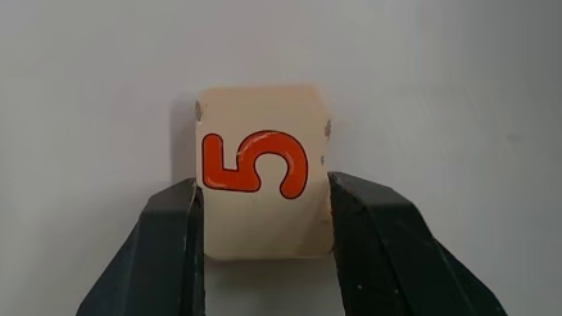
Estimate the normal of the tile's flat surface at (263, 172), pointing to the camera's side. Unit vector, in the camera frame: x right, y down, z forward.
x=0.09, y=-0.22, z=-0.97
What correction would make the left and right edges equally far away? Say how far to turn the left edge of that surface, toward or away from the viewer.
turn it away from the viewer by 3°
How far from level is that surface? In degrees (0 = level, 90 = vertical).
6°
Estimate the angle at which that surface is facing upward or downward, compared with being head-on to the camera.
up by 11°
